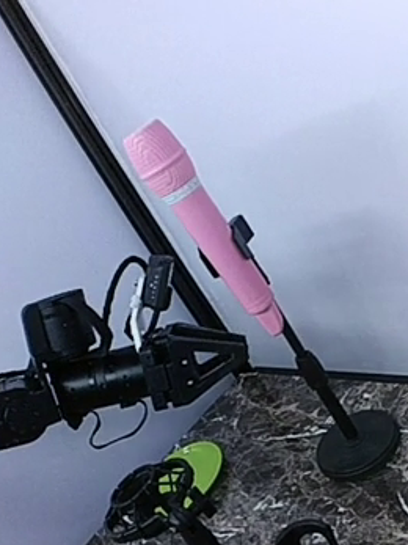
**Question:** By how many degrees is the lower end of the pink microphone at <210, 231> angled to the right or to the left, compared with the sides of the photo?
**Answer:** 35° to the right

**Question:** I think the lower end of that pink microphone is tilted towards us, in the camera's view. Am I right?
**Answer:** nope

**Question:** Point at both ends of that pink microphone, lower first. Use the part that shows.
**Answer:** <281, 333> and <138, 130>

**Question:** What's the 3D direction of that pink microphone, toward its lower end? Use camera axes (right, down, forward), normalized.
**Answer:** x=0.56, y=0.75, z=0.35

